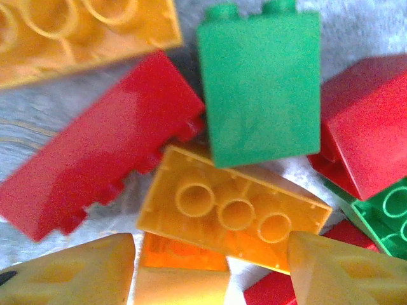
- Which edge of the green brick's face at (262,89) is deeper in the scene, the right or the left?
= the right edge
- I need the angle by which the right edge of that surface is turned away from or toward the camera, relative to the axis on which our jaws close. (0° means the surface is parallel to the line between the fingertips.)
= away from the camera by 6°
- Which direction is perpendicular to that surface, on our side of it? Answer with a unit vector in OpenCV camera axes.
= (0.09, 0.29, -0.95)
